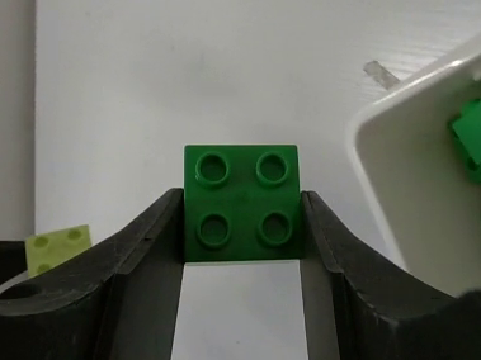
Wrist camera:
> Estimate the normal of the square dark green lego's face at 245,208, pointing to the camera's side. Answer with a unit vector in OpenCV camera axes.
(0.02, -0.17, -0.98)
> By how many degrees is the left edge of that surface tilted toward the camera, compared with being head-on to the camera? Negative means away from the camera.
2
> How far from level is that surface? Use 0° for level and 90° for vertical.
52 deg.
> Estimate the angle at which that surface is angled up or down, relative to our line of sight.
Up by 7 deg.
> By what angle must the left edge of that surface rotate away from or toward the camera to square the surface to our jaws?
Turn it away from the camera by 4 deg.
